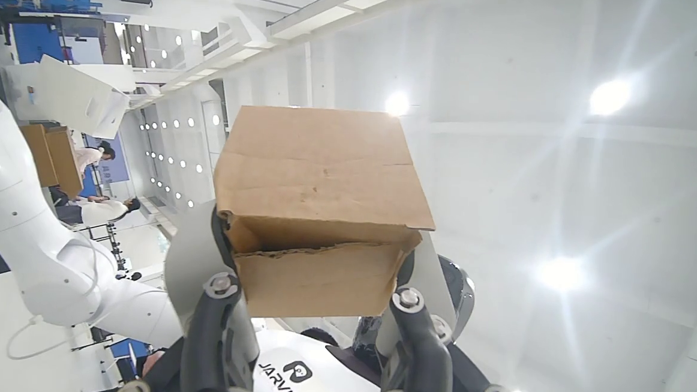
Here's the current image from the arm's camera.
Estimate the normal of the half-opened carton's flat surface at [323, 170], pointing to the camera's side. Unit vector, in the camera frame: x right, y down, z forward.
(0.15, -0.70, -0.70)
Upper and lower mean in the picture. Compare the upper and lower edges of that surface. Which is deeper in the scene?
the upper edge
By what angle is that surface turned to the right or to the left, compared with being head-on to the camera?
7° to the right
